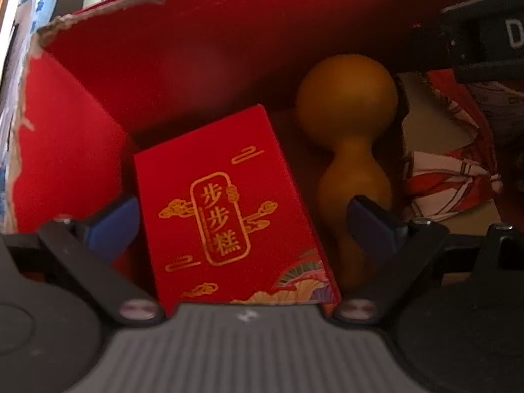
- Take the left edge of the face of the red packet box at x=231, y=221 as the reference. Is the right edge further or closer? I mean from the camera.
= Closer.
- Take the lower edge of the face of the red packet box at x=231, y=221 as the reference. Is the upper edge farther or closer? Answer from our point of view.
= Farther.
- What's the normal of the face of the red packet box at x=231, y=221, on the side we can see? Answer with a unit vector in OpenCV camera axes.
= [-0.19, -0.32, -0.93]
